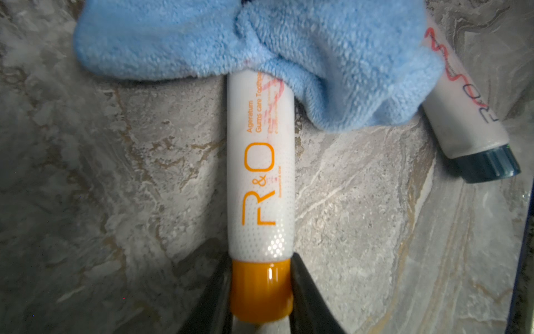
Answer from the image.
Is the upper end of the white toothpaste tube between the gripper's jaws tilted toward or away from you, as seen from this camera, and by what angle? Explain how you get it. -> Ends: upper (263, 70); lower (259, 323)
Axis, lower to upper (right, down, forward): x=0.01, y=-0.98, z=0.19
Result: away by 7°
